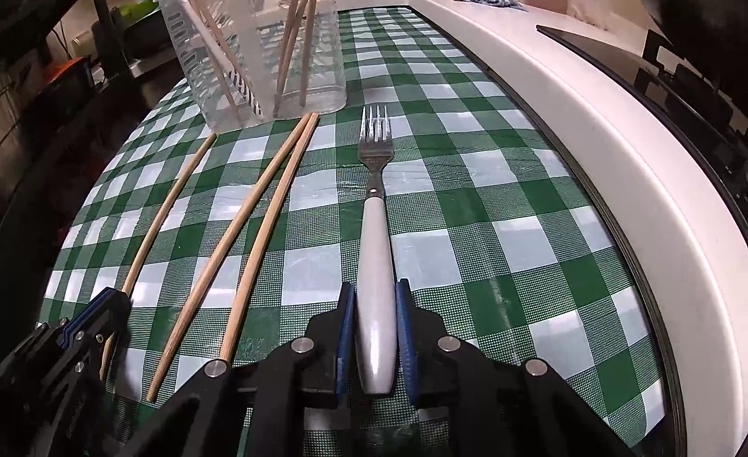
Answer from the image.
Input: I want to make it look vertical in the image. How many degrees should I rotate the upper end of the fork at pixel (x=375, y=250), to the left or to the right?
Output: 0°
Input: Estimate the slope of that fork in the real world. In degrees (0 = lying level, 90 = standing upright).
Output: 4°
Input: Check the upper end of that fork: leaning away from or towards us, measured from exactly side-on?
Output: away
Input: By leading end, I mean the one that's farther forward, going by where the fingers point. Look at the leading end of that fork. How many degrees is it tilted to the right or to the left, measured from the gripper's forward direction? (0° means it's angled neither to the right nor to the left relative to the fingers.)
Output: 0°
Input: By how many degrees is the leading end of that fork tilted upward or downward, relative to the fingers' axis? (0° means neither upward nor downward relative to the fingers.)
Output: 33° up
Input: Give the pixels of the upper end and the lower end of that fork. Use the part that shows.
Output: (x=374, y=105) and (x=375, y=394)
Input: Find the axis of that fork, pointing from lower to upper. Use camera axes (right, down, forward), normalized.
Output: [0.00, -0.75, 0.66]
